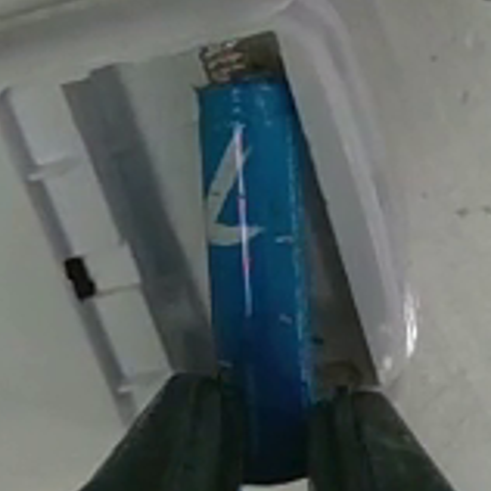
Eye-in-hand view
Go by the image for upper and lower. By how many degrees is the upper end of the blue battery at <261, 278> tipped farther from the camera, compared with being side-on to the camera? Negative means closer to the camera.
-12
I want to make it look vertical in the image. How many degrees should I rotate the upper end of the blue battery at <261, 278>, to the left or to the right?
Turn it right by 5 deg.
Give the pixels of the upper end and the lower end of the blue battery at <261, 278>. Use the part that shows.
<245, 76> and <278, 481>
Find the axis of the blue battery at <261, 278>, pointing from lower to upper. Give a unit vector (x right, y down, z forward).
[-0.08, -0.98, -0.18]
